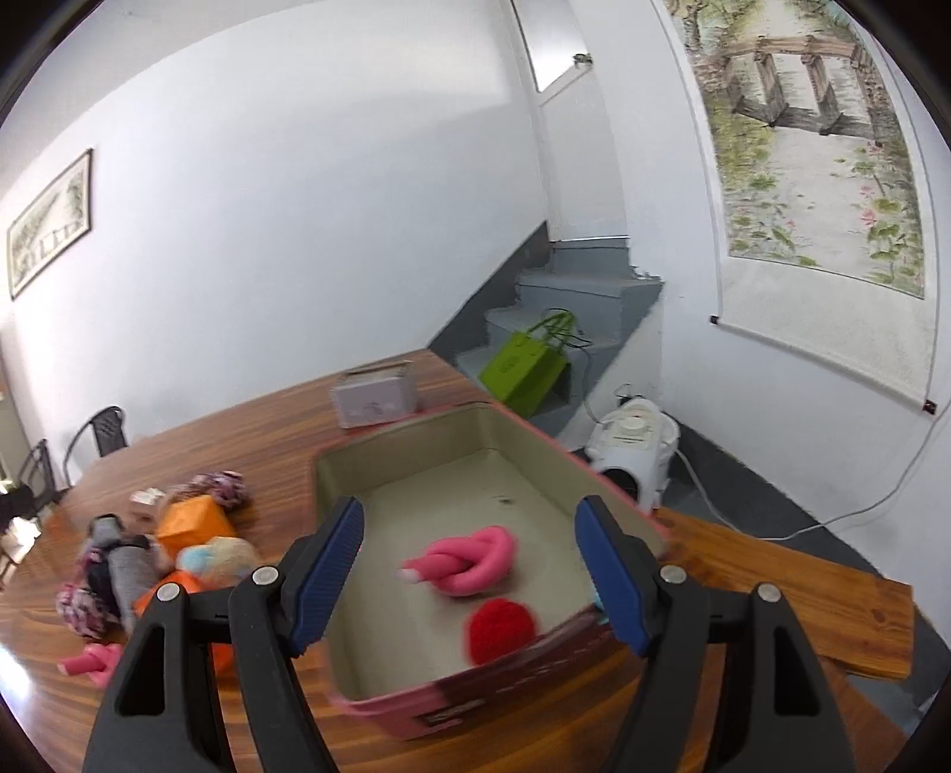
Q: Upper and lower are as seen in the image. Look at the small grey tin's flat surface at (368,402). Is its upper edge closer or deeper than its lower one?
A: Closer
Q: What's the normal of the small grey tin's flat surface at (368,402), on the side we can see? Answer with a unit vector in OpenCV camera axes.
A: x=0.01, y=0.33, z=-0.94
